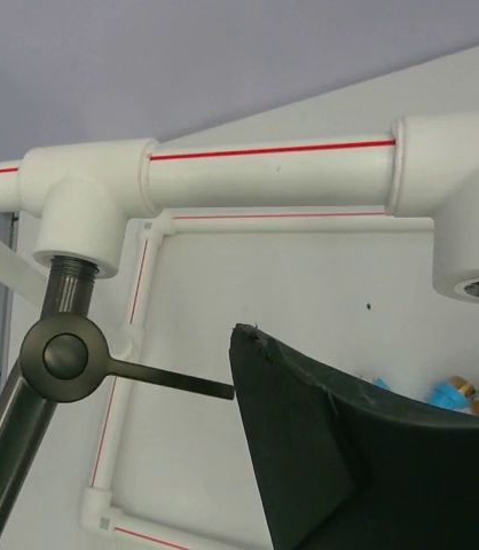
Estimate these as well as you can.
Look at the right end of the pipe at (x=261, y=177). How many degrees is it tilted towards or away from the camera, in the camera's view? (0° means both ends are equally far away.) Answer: 7° towards
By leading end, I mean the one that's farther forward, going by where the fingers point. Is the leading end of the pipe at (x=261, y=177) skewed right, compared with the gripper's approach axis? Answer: no
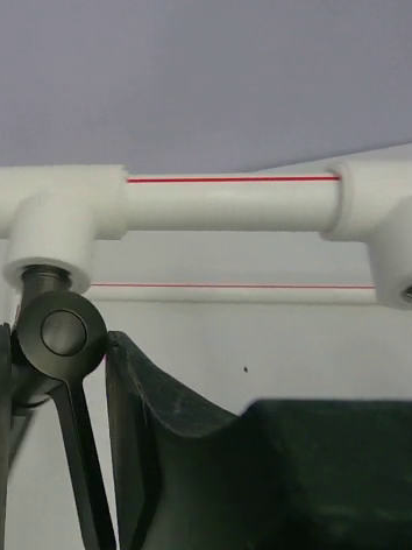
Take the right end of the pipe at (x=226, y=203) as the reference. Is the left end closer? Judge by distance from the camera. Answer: yes
